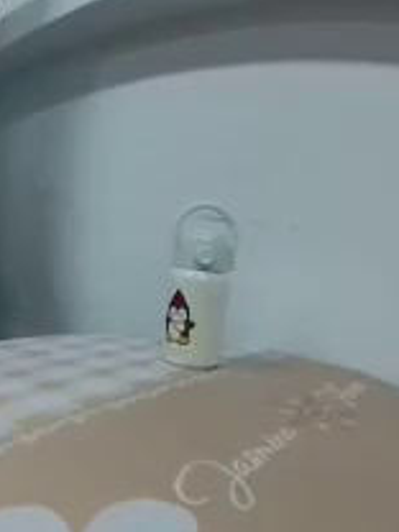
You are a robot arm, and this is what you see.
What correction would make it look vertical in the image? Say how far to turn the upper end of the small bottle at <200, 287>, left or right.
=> Turn it left by 6°.
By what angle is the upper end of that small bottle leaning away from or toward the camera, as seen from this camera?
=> Away from the camera by 4°.
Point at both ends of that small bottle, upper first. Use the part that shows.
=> <210, 205> and <192, 366>
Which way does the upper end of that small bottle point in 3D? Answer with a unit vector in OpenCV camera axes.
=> x=0.12, y=-0.99, z=0.12
